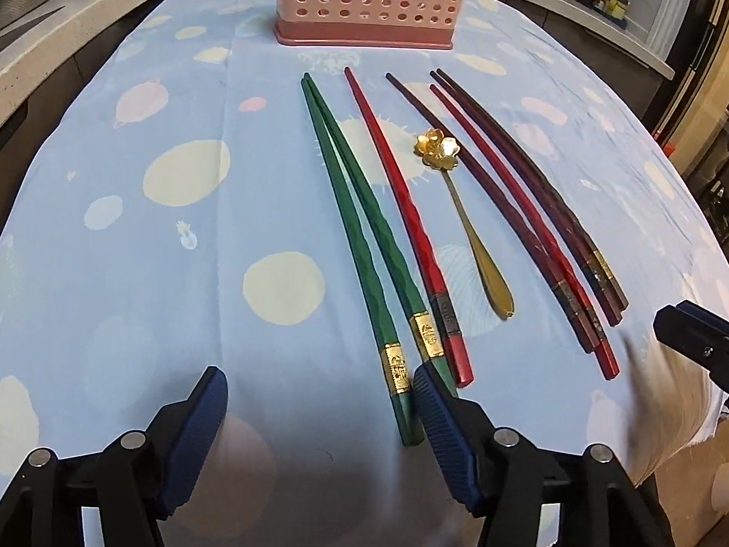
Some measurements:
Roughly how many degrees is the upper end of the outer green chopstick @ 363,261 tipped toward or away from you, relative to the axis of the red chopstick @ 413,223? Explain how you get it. Ends: upper 302,80; lower 414,445
Axis, lower to upper (right, down, forward): x=-0.25, y=-0.85, z=0.46
Other ends: upper 345,68; lower 465,386
Other axis, lower to upper: x=-0.22, y=-0.86, z=0.47
Result: 0°
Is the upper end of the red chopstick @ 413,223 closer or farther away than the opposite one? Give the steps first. Ends: upper 345,68; lower 465,386
Axis, lower to upper (right, down, forward): x=-0.22, y=-0.86, z=0.47
Result: farther away
